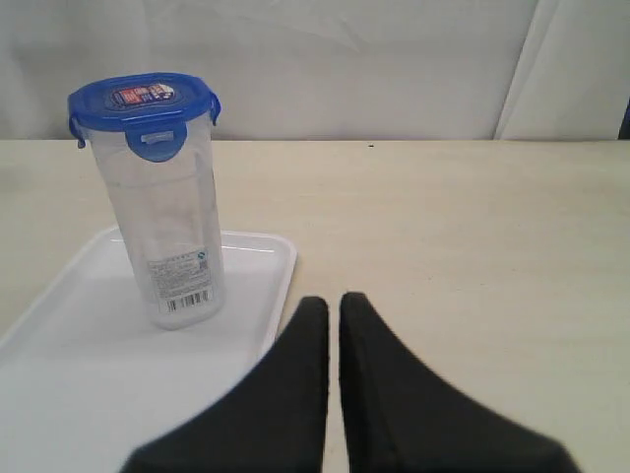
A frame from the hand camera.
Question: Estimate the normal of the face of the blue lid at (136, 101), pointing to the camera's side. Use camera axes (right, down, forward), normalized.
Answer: [0.02, -0.81, -0.59]

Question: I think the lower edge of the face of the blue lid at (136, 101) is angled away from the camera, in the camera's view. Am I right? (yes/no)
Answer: no

